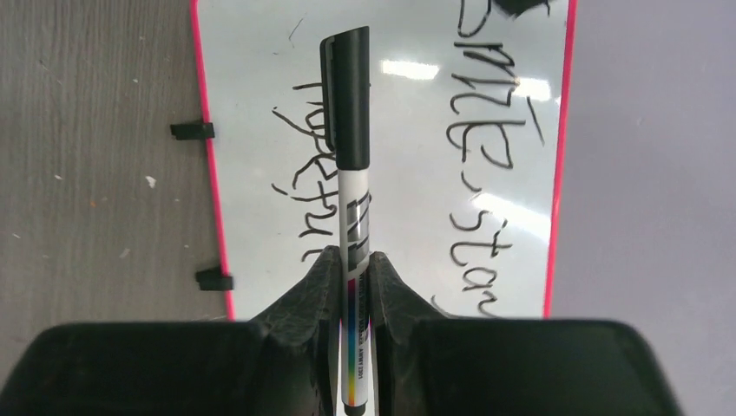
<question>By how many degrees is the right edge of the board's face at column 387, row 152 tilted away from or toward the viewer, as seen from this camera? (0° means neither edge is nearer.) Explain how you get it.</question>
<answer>Normal (right, down, forward): (-0.08, 0.23, -0.97)
Result: Toward by 2 degrees.</answer>
